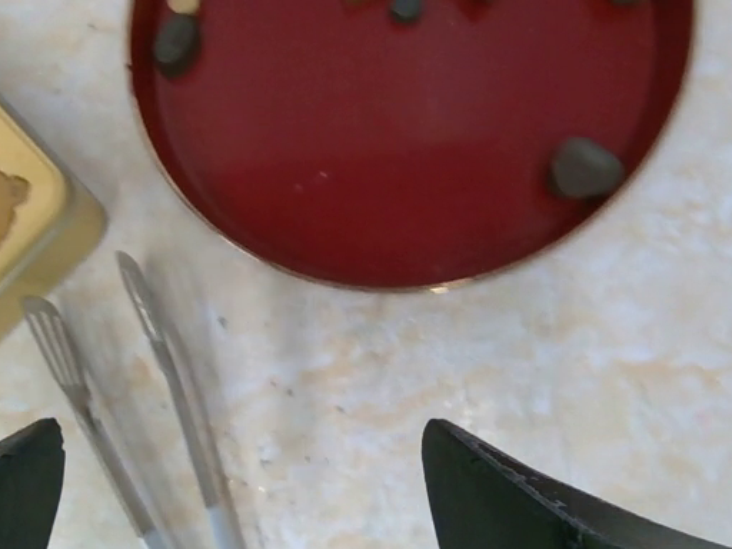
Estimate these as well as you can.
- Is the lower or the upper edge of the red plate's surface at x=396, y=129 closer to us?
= the lower edge
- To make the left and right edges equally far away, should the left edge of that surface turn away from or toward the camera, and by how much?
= turn it 5° away from the camera
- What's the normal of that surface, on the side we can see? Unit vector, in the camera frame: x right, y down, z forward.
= x=0.04, y=-0.21, z=-0.98
